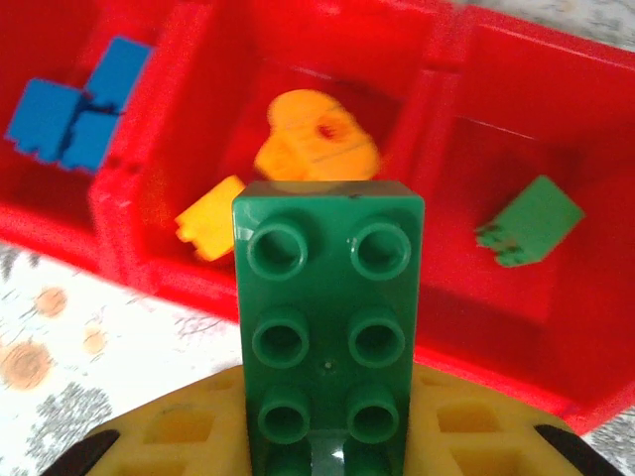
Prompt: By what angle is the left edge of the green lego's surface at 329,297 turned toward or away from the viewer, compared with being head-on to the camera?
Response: toward the viewer by 2 degrees

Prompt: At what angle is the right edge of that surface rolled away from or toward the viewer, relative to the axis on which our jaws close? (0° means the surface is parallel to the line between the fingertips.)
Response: 0 degrees

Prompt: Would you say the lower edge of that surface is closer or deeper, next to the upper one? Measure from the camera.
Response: deeper

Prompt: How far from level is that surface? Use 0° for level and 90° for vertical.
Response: 24 degrees

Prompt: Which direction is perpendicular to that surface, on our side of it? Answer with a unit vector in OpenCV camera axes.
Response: [-0.01, 0.27, -0.96]

